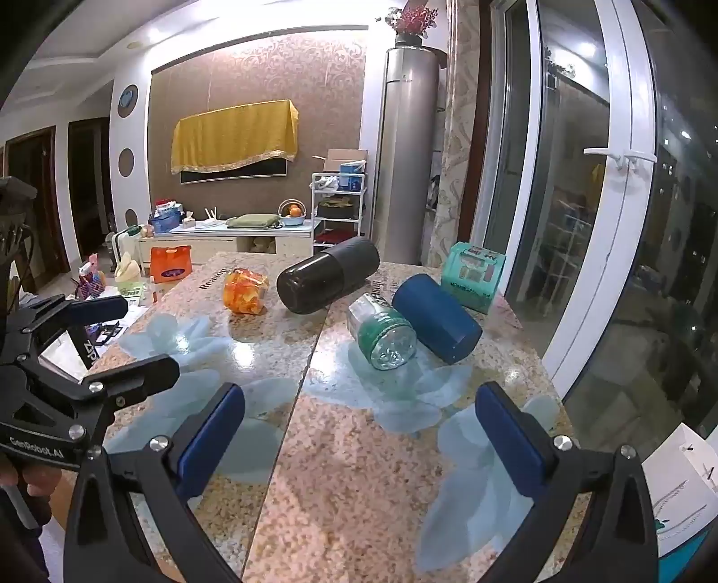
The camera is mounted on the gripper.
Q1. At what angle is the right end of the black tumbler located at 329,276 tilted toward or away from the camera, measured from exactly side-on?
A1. away by 35°

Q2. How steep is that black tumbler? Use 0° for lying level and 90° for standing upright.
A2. 7°

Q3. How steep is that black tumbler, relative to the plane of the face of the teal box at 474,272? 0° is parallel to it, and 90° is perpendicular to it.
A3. 52°

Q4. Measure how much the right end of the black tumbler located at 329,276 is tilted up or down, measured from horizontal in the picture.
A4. up by 28°

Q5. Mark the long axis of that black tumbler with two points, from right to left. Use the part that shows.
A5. 377,251 and 282,302

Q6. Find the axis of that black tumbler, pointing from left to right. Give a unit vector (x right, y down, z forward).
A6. [0.68, -0.43, 0.60]

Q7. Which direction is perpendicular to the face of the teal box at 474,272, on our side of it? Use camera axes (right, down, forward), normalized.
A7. [-0.46, -0.12, -0.88]

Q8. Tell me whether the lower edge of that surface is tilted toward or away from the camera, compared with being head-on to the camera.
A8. toward

